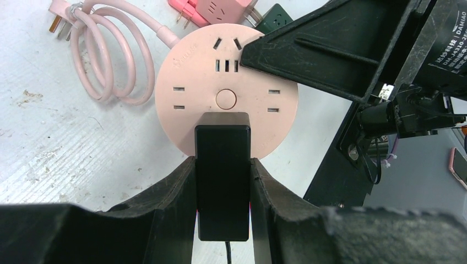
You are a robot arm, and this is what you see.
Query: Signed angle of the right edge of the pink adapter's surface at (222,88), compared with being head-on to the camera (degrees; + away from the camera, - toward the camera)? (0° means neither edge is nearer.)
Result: -4
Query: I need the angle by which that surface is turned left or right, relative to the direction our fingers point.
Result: Left by 2 deg.
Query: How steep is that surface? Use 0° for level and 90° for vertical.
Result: 36 deg.
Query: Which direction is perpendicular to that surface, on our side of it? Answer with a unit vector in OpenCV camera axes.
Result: [-0.03, 0.17, -0.99]
